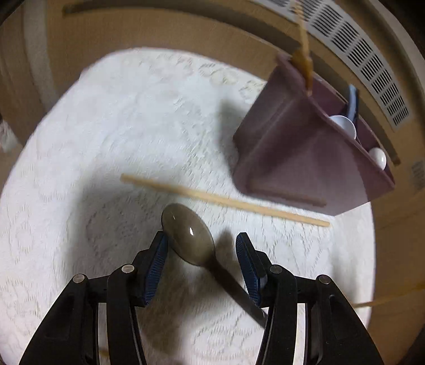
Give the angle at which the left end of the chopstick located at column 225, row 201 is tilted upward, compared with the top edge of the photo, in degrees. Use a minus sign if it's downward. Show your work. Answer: Ends: left column 120, row 176; right column 329, row 225
Result: 13
